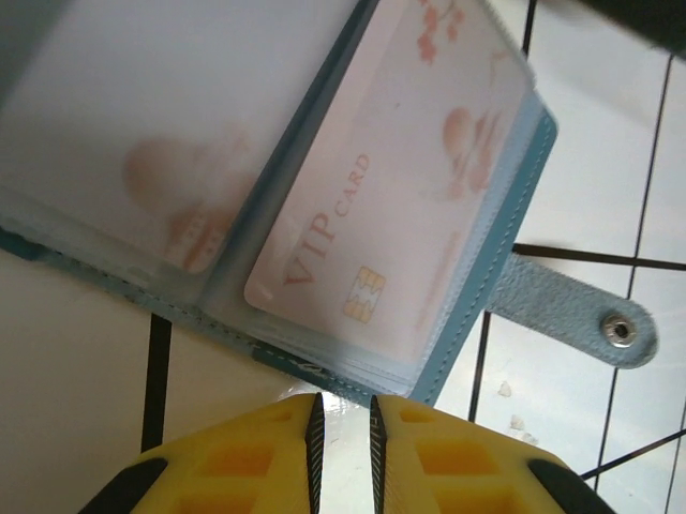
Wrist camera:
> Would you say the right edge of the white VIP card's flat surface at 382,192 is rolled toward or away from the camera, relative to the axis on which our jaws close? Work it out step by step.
Normal (right, down, forward): [0.53, 0.14, -0.84]
Line between the fingertips: [1.00, 0.00, 0.00]
Result: away
